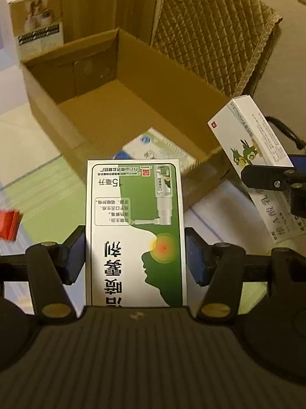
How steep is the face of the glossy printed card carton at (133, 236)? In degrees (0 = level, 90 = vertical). 17 degrees
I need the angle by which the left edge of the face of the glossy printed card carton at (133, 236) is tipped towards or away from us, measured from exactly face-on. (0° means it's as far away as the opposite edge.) Towards by 1 degree
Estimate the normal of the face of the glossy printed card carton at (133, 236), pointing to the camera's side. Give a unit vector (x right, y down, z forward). x=0.08, y=-0.22, z=-0.97
